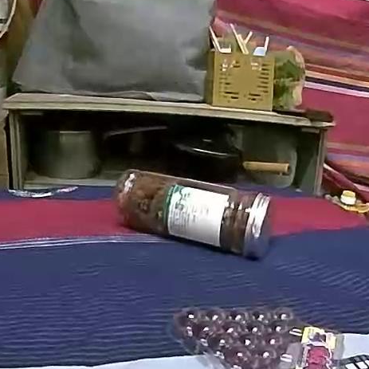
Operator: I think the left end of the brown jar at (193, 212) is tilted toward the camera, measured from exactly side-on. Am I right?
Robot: no
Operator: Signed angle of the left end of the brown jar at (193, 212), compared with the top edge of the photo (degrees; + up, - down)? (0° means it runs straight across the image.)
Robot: 14
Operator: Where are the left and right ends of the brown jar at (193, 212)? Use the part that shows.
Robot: (114, 193) and (272, 233)
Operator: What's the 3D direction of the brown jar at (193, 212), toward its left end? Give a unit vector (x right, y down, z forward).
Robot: (-0.90, -0.19, 0.38)
